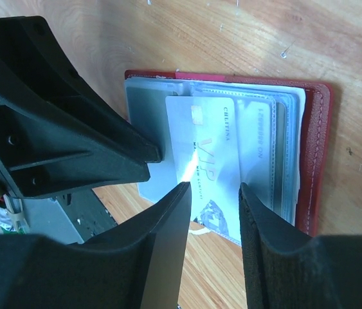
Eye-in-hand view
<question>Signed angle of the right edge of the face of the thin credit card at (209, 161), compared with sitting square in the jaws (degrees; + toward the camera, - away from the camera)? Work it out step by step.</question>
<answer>Normal (right, down, forward): (-0.72, 0.30, -0.62)
Line between the fingertips: (0.99, 0.00, -0.16)
Result: 38</answer>
